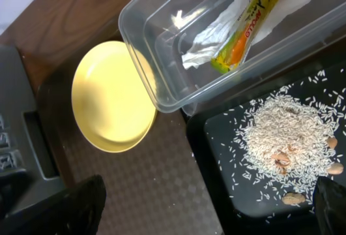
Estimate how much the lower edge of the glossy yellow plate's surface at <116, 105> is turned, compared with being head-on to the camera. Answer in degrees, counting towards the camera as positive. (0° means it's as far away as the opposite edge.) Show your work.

Normal (right, down, forward): x=-0.49, y=0.06, z=-0.87
Result: -1

